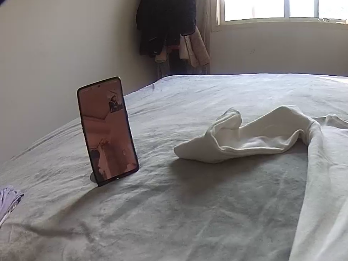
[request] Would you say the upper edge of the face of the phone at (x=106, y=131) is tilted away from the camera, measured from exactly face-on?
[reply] Yes
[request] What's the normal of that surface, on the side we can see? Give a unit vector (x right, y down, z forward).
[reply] [0.25, -0.14, -0.96]
